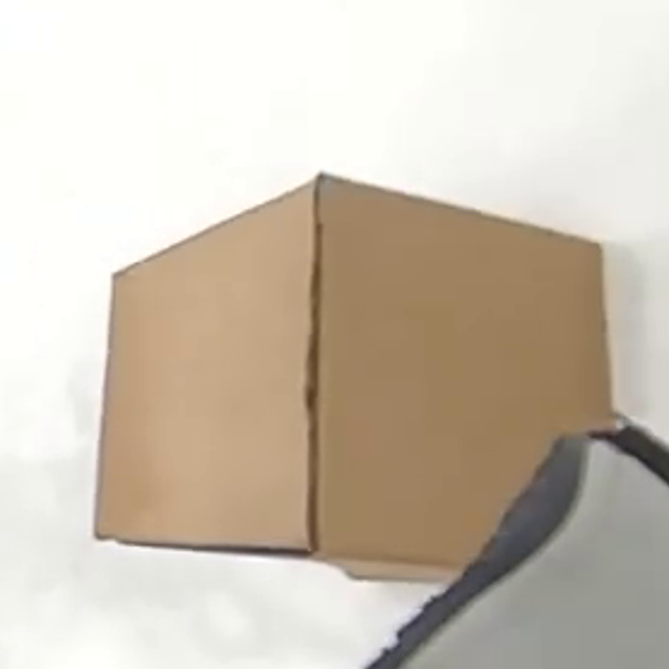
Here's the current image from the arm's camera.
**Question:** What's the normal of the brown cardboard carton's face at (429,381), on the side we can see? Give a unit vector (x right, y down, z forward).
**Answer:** [0.61, -0.19, -0.77]

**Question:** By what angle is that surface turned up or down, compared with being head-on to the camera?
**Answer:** 12° up

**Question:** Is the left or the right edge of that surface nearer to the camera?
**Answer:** left

